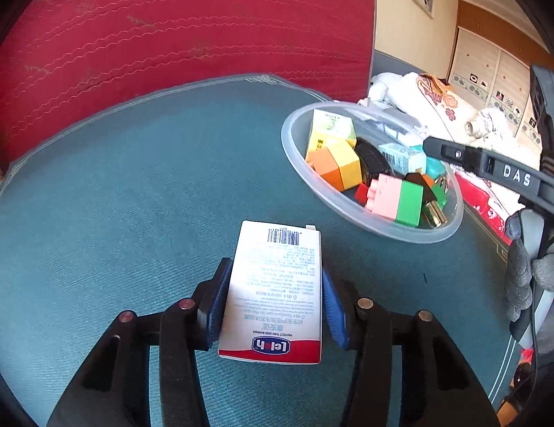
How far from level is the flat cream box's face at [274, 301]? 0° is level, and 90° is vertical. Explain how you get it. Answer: Normal (right, down, forward): (0.10, -0.54, -0.83)
Up: (0.11, -0.64, -0.76)
Result: 7 deg
